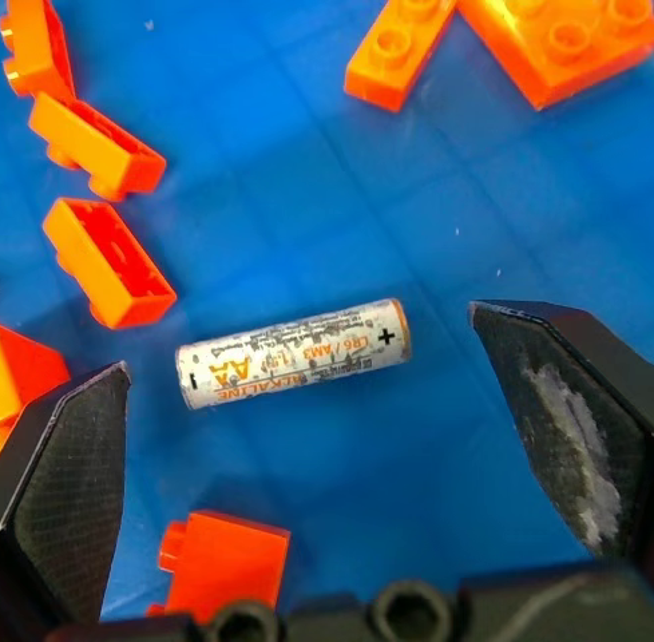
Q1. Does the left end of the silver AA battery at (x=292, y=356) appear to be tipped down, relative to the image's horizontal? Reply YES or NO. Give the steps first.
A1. Ends: left (x=180, y=383); right (x=408, y=328)
Result: YES

